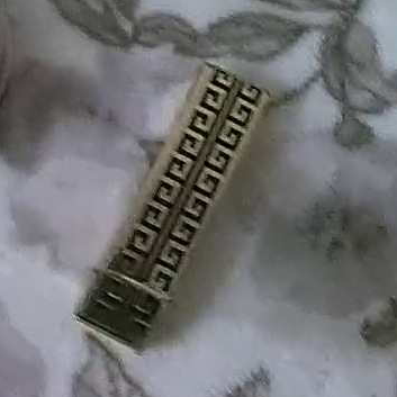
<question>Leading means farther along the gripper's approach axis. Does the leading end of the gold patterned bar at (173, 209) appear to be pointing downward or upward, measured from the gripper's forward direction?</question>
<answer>Up.</answer>
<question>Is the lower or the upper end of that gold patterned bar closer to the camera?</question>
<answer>Lower.</answer>
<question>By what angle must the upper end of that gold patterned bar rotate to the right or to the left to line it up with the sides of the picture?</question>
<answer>Turn it left by 27°.</answer>
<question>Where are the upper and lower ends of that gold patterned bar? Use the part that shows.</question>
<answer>(240, 78) and (104, 338)</answer>
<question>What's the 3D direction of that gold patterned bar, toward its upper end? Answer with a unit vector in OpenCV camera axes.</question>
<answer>[0.44, -0.88, 0.19]</answer>
